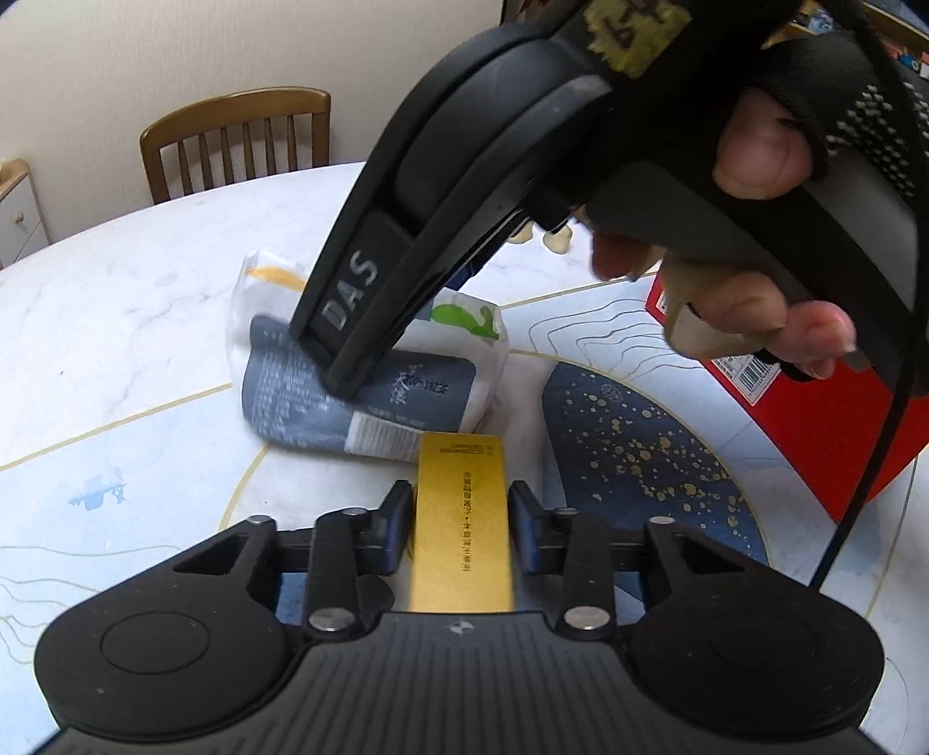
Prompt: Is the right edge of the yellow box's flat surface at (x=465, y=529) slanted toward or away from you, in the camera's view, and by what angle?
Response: away from me by 5 degrees

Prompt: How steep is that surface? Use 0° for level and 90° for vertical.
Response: 3 degrees

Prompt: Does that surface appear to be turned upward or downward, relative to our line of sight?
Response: upward

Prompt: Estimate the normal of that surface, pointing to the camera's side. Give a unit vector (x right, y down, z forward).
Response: (0.07, -0.72, -0.69)

